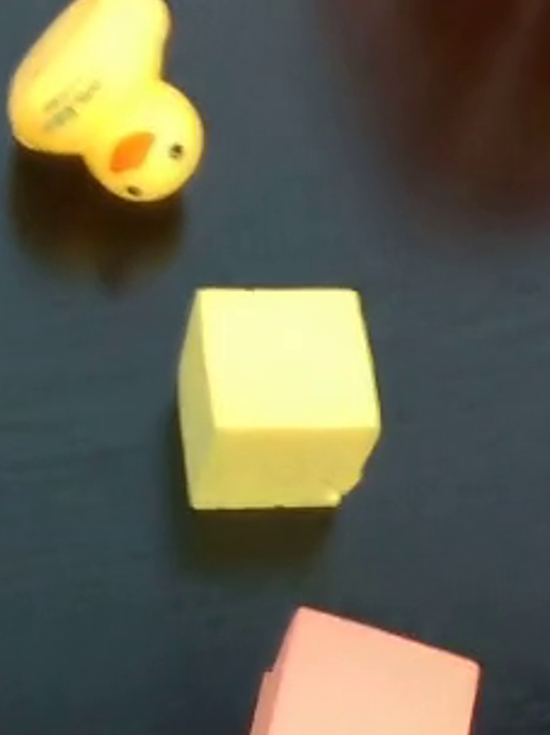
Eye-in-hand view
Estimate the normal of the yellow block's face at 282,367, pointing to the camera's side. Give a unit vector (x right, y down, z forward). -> (0.17, -0.57, -0.81)
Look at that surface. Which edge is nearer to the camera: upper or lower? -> Lower.
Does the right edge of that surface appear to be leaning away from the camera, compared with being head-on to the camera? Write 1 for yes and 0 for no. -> 1
